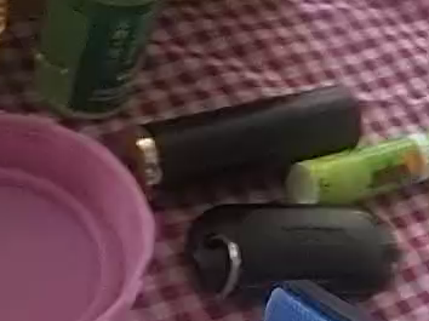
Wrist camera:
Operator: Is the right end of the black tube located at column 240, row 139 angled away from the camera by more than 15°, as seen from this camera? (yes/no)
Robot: Yes
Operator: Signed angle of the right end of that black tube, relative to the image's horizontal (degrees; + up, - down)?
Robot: 13
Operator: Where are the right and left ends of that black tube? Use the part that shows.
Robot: column 360, row 111 and column 119, row 165
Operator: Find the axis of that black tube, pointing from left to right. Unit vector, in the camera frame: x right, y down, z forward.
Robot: x=0.84, y=-0.19, z=0.51
